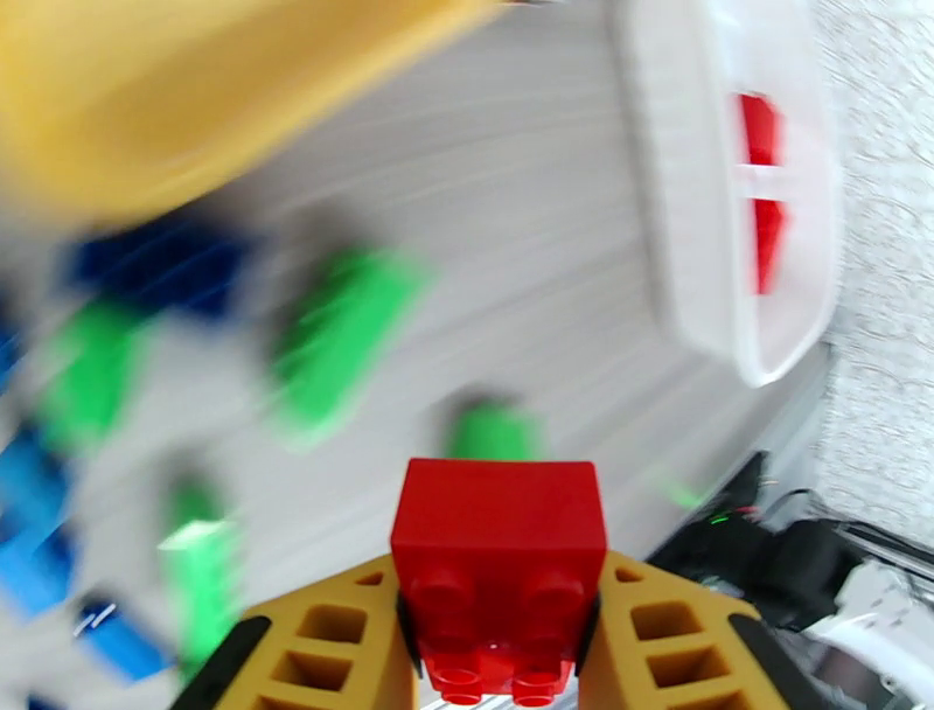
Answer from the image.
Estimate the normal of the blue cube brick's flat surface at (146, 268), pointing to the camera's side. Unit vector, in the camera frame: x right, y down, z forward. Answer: x=0.55, y=0.14, z=-0.82
